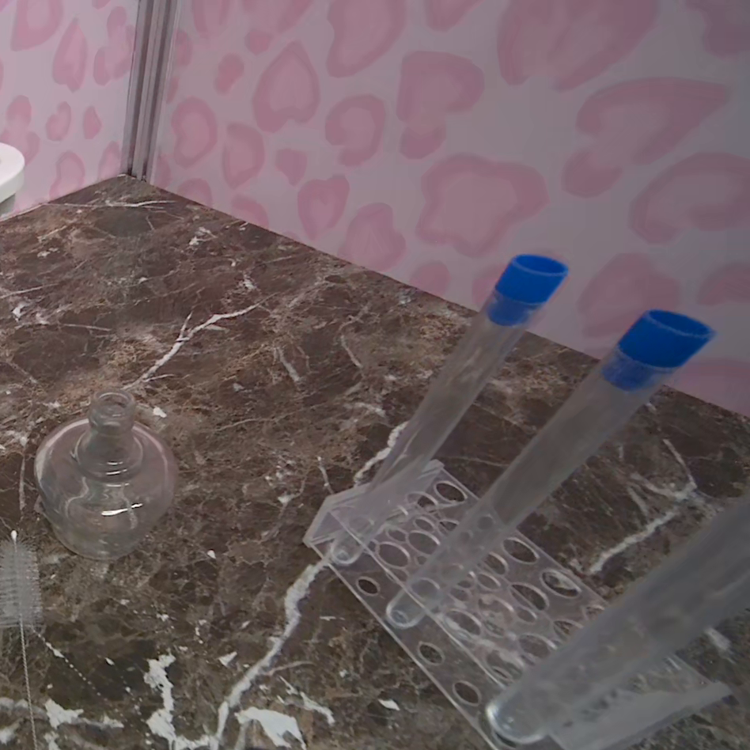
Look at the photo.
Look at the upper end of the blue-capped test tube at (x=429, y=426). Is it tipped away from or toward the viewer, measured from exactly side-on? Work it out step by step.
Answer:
Ends: upper (x=545, y=256); lower (x=336, y=562)
Axis, lower to upper (right, down, forward): [0.33, -0.77, -0.55]
Result: toward
